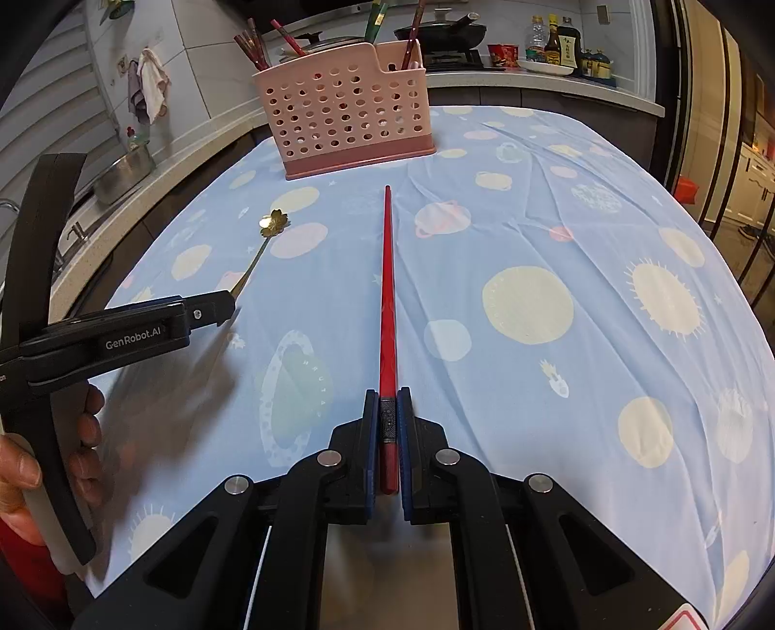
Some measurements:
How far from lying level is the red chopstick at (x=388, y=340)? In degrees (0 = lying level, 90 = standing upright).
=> 2 degrees
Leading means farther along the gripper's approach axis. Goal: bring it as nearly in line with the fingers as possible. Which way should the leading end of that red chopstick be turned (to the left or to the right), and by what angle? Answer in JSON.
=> {"turn": "right", "degrees": 1}
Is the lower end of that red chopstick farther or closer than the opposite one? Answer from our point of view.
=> closer
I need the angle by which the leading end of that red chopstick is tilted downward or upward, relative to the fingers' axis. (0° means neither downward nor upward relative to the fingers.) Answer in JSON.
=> {"direction": "up", "degrees": 35}
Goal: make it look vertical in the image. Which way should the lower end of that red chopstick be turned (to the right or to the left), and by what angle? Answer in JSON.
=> {"turn": "none", "degrees": 0}
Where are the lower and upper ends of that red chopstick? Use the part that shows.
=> (x=389, y=494) and (x=387, y=186)
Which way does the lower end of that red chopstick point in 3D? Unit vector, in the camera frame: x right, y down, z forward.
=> (0.00, 0.74, -0.68)
